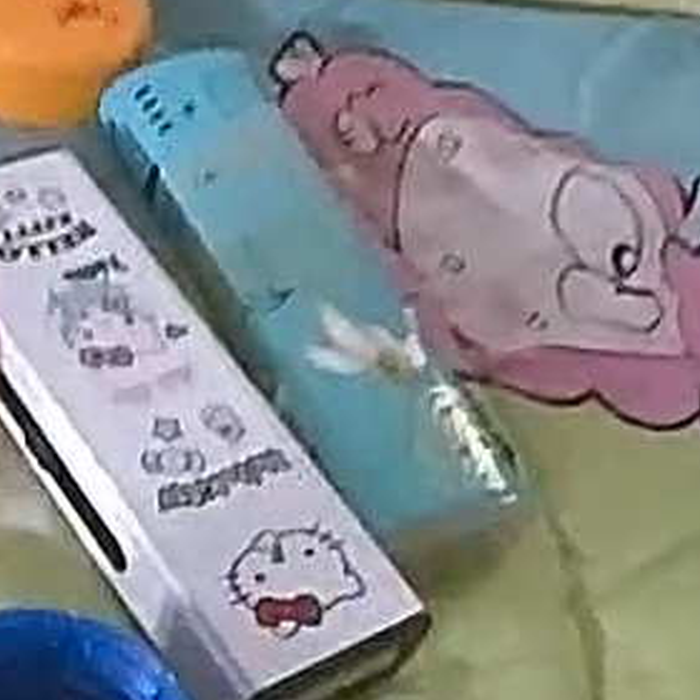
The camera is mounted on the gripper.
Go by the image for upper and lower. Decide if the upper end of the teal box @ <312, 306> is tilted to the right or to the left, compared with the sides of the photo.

left

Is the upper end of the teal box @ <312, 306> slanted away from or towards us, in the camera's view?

away

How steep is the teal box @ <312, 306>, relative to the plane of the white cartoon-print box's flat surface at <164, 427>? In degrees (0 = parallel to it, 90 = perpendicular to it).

0 degrees

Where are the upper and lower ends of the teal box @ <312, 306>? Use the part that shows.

<153, 58> and <467, 556>

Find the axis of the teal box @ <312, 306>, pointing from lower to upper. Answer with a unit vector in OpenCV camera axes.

x=-0.46, y=-0.73, z=0.50

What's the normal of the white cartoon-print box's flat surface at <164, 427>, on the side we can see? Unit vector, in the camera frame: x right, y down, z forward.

x=0.31, y=-0.66, z=-0.69

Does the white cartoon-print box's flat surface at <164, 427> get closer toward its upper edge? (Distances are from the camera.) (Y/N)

N

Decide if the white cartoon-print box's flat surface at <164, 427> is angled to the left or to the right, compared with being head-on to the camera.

right

